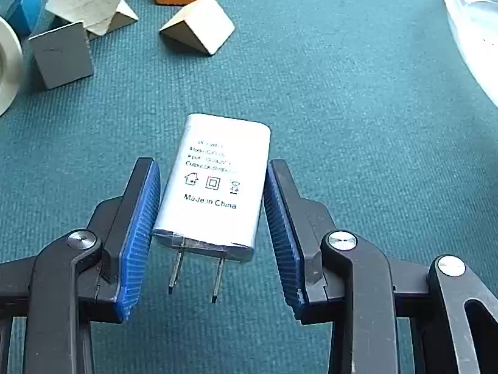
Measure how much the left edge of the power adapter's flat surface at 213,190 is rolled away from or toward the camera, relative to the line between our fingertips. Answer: 1° toward
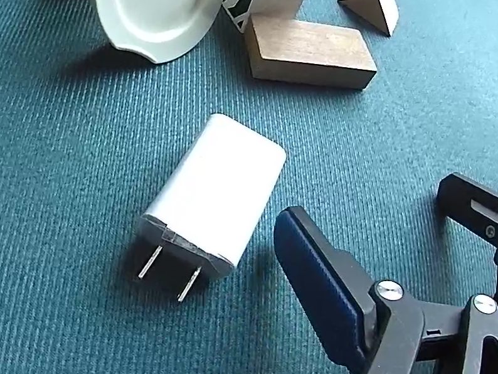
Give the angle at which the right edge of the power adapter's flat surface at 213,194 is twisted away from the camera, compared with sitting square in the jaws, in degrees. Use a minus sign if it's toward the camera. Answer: 4
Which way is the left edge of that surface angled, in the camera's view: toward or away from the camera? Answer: toward
